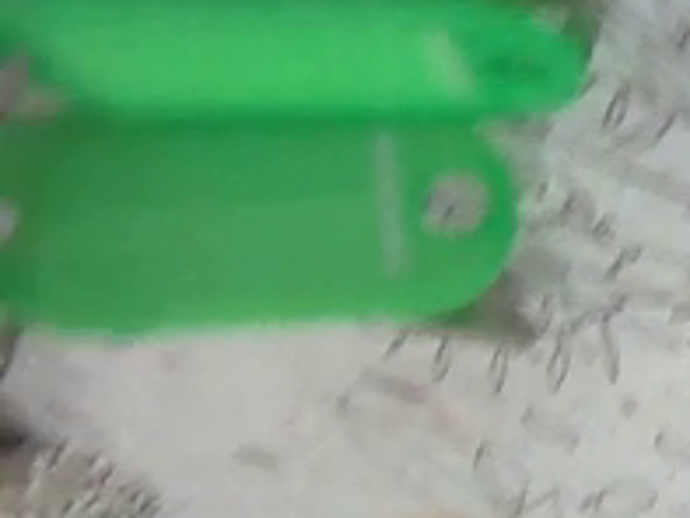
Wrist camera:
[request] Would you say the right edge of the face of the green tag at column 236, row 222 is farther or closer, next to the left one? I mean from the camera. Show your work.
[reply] Normal (right, down, forward): [-0.09, -0.07, -0.99]
Result: Closer.
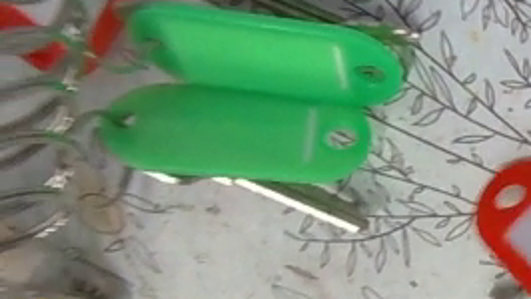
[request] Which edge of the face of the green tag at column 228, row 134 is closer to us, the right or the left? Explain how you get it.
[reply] Normal (right, down, forward): [-0.14, -0.38, -0.92]
Result: Right.
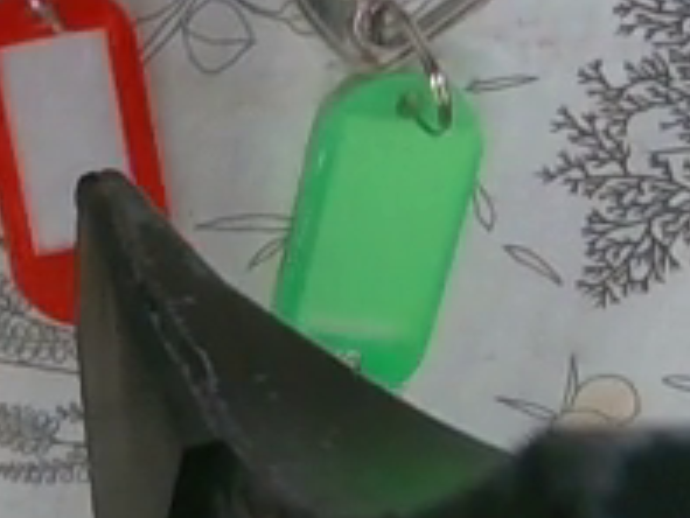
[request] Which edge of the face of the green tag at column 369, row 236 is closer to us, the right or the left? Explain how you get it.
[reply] Normal (right, down, forward): [0.17, 0.45, -0.88]
Result: Left.
